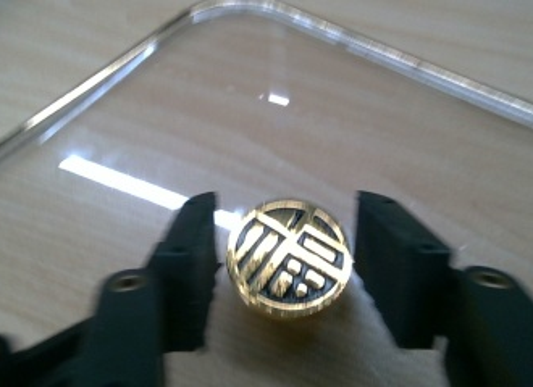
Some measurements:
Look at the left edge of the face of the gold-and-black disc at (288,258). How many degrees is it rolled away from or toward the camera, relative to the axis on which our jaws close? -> Away by 2°
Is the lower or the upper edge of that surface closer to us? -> Lower
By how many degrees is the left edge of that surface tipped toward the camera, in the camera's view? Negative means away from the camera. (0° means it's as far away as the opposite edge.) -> 4
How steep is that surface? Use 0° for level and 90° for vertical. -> 3°
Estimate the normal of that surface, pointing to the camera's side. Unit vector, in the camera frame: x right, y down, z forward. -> x=0.00, y=-0.49, z=-0.87
